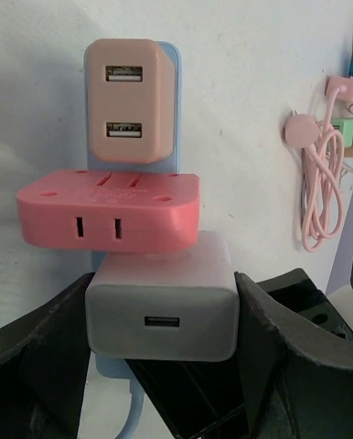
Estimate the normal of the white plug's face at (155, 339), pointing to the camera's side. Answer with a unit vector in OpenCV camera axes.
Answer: [-0.07, 0.29, -0.95]
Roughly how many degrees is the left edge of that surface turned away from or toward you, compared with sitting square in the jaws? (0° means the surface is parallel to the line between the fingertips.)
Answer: 3° away
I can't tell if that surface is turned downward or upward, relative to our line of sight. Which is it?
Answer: down
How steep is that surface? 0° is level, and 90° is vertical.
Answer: 53°
